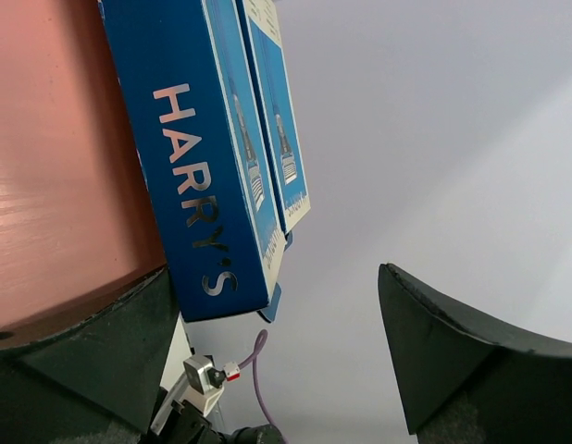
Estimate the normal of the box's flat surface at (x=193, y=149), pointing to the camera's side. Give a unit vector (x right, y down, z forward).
[-0.04, 0.16, -0.99]

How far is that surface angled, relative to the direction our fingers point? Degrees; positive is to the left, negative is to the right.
0

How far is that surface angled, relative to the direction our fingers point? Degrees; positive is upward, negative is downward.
41

